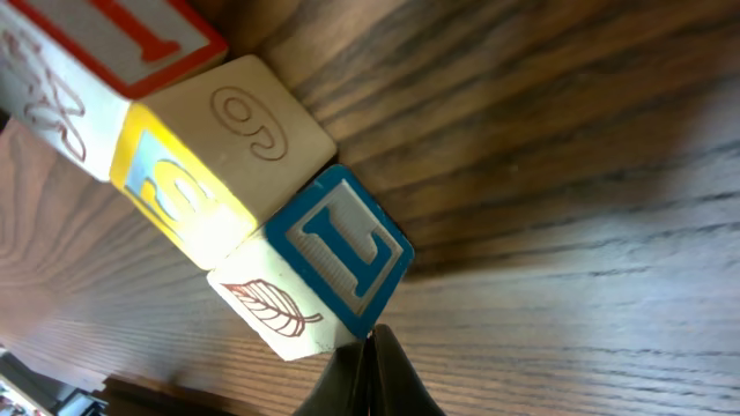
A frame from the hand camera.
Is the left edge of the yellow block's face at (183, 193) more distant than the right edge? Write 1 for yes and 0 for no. 1
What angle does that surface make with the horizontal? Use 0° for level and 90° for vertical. 2°
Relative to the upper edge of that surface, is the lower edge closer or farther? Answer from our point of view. farther
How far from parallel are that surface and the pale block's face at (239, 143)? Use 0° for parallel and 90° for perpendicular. 85°
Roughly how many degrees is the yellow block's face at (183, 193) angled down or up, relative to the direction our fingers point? 12° down
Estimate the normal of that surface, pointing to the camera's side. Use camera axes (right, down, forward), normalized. (-0.38, 0.56, -0.74)
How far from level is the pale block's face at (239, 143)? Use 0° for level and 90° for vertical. 86°
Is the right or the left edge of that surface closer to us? left
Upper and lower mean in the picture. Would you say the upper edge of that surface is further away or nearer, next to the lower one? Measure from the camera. further away
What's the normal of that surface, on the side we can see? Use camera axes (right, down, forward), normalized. (0.62, -0.35, -0.70)
